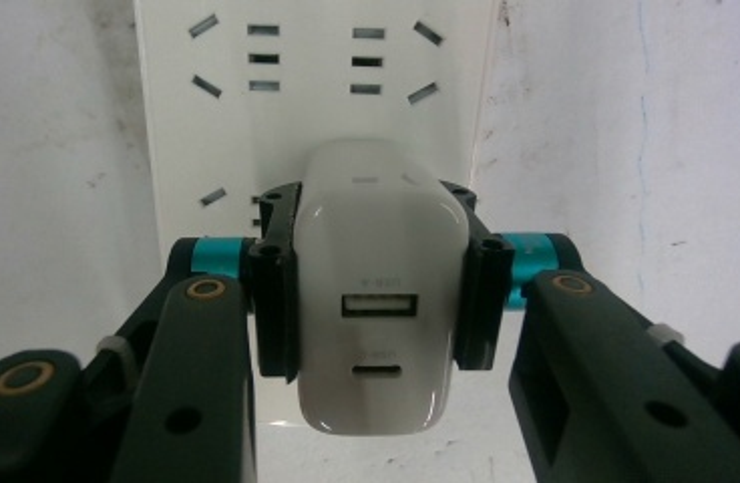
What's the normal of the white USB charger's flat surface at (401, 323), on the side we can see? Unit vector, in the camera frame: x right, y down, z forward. x=0.09, y=0.33, z=-0.94
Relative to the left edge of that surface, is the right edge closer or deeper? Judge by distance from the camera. Deeper
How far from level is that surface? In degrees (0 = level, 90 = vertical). 1°
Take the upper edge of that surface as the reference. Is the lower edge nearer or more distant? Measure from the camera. More distant
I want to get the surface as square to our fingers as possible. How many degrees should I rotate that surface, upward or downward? Turn it upward by 1°
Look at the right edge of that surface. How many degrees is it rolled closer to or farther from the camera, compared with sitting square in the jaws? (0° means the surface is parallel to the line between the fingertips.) 0°
